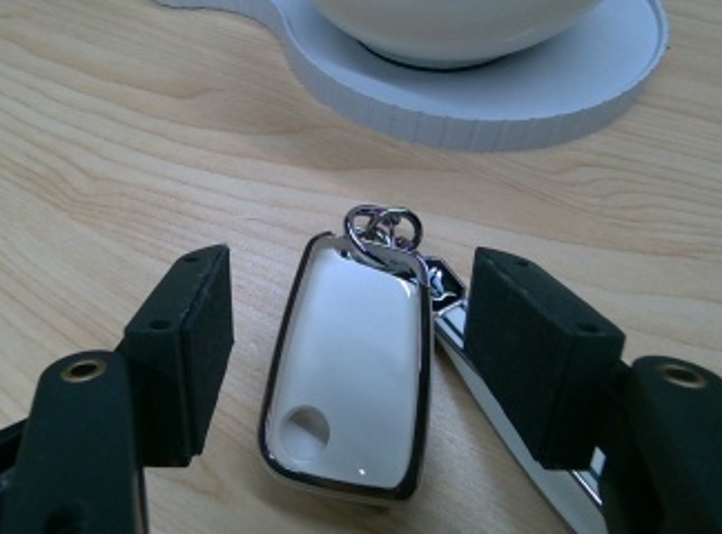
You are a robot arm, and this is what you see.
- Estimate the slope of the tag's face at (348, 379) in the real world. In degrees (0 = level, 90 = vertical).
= 3 degrees.
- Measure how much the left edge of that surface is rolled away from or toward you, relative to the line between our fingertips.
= 3 degrees away.
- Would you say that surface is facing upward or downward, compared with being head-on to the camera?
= Up.
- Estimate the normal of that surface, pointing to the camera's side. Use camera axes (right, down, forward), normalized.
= (0.05, -0.50, -0.86)
